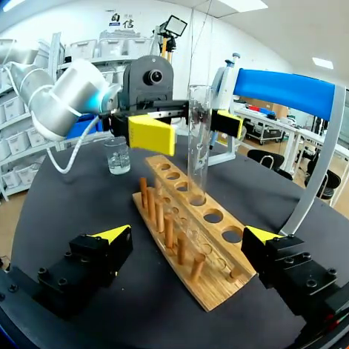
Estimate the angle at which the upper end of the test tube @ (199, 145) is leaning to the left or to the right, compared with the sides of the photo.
2 degrees right

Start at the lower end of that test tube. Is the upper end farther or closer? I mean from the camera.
closer

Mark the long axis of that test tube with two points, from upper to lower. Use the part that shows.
(200, 85) and (196, 205)

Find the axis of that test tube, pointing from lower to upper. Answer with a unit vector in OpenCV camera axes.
[-0.04, -0.85, -0.53]

